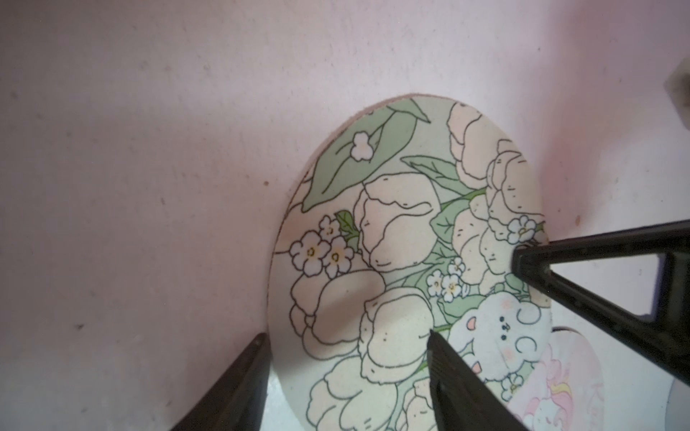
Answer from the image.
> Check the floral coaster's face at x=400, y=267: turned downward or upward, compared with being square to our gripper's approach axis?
upward
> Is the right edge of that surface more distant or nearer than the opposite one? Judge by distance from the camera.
more distant
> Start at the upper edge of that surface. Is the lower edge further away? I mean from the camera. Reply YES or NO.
YES
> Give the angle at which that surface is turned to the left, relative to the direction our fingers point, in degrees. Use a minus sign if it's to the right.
-23
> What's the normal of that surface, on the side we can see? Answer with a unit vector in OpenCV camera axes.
x=0.37, y=0.09, z=-0.92
